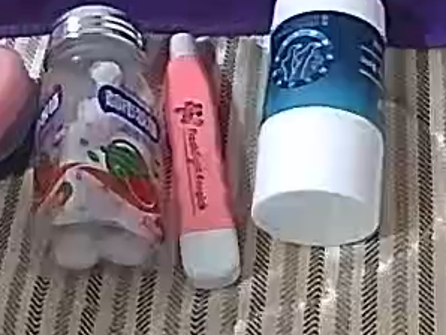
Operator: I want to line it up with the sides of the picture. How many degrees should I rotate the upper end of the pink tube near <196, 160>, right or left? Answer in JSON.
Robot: {"turn": "right", "degrees": 8}
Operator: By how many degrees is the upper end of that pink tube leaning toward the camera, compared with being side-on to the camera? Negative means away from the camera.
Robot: -34
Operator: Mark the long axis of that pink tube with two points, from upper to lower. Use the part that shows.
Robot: <179, 33> and <214, 288>
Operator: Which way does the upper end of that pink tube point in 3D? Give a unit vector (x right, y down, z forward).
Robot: (-0.13, -0.84, 0.53)
